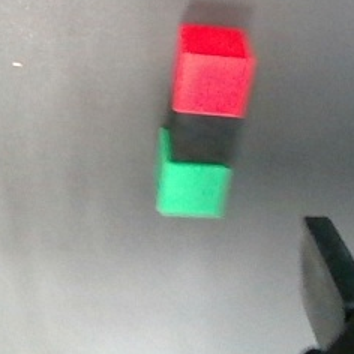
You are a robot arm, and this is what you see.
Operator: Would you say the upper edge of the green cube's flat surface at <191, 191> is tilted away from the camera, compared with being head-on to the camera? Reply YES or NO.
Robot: NO
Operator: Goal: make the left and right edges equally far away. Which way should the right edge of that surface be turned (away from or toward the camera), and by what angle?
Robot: Turn it toward the camera by 9 deg
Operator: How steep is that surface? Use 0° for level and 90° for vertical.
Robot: 2 deg
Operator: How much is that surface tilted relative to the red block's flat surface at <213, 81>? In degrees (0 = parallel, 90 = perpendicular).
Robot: 1 deg
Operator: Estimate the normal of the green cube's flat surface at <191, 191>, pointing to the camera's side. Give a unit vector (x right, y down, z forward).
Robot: (0.11, 0.58, -0.81)
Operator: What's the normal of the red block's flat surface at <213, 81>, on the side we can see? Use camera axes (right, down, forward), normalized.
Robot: (0.08, 0.60, -0.80)
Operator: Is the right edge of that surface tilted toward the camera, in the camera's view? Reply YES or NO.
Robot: NO
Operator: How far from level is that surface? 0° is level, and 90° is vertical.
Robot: 1 deg
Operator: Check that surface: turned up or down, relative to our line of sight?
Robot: Down
